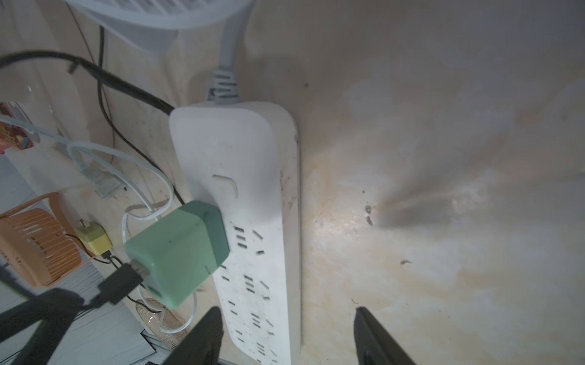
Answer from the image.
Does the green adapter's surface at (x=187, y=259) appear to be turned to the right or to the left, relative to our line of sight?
To the right
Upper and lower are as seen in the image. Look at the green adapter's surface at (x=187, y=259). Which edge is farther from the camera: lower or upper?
The lower edge
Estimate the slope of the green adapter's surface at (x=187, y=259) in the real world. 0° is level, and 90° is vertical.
84°
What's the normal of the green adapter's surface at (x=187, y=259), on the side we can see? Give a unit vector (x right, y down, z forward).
[0.86, 0.20, -0.48]
